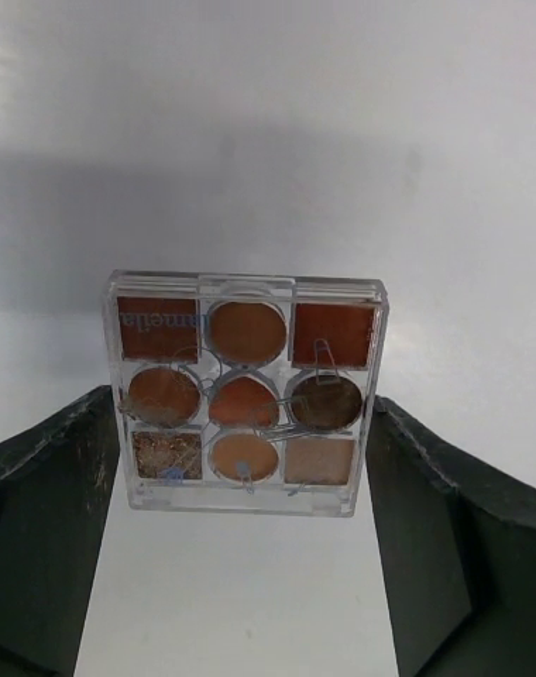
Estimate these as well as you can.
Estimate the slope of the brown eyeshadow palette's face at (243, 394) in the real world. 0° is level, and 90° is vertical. 20 degrees
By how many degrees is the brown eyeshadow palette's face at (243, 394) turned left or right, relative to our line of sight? 4 degrees left
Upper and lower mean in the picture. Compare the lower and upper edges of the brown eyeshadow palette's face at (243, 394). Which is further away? The lower edge
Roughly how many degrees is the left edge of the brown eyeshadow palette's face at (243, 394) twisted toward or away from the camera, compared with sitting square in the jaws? 1 degree away from the camera
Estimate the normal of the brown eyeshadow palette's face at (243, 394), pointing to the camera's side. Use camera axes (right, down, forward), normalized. x=-0.02, y=0.54, z=-0.84
